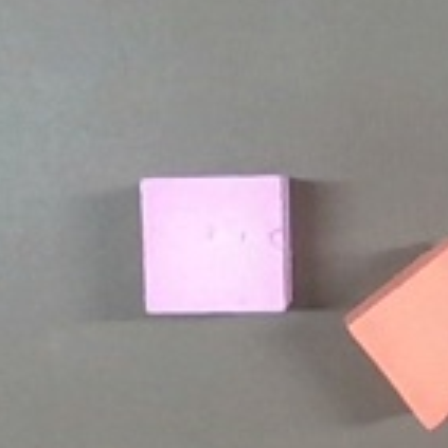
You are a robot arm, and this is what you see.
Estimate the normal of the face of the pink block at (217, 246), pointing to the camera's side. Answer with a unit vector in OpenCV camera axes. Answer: x=-0.08, y=0.01, z=-1.00
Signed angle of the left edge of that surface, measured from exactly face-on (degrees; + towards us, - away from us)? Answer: -5
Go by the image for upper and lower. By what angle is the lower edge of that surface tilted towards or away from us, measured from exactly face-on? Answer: Away by 2°
